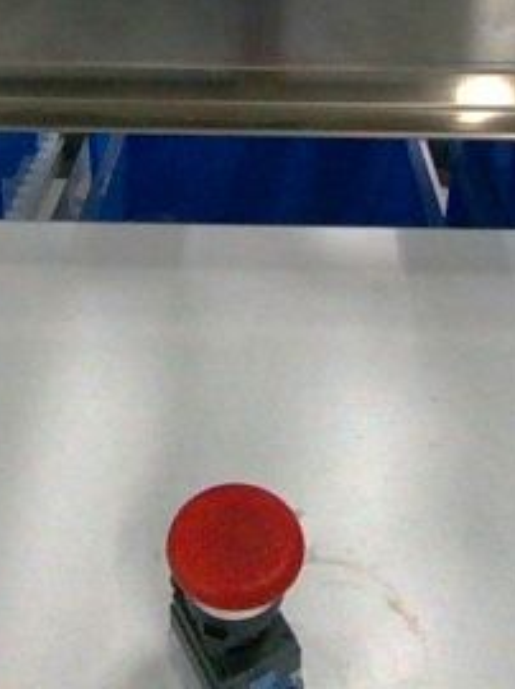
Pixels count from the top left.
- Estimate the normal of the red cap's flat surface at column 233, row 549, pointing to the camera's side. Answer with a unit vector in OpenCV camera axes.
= (-0.02, -0.62, -0.79)
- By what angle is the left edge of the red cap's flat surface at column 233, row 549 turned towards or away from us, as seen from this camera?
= away by 2 deg
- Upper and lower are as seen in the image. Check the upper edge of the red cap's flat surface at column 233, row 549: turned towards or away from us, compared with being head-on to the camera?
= away
